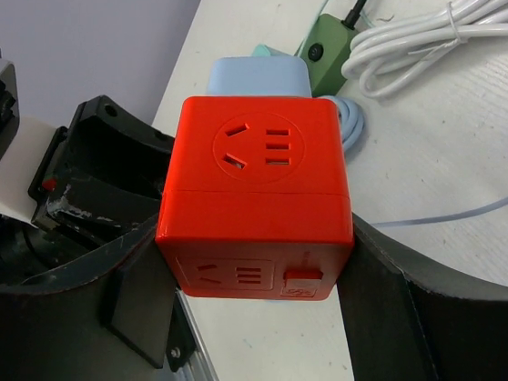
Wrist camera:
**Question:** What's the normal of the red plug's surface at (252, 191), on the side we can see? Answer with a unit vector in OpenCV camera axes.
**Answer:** [-0.02, -0.51, -0.86]

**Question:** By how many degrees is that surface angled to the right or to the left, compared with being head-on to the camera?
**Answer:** 1° left

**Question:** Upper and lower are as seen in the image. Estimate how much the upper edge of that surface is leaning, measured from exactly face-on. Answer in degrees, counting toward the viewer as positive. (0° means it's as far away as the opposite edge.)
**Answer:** -31

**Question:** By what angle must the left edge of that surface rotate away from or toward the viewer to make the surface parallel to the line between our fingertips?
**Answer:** 0°

